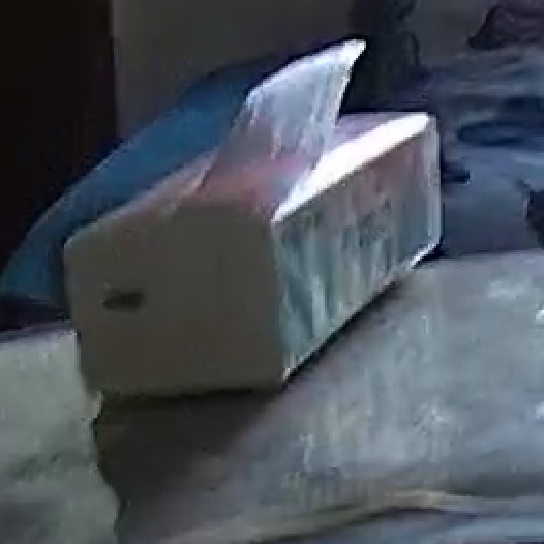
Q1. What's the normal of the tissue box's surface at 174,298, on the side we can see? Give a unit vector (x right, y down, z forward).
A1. [-0.45, 0.21, -0.87]

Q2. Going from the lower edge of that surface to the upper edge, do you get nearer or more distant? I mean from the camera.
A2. Nearer

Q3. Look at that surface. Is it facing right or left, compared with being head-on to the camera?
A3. Left

